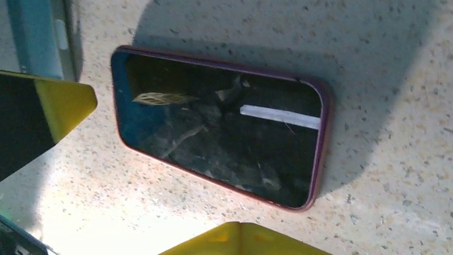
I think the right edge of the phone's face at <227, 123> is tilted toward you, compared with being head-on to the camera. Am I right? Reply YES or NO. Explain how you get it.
Normal (right, down, forward): [-0.55, 0.23, -0.80]
Result: YES
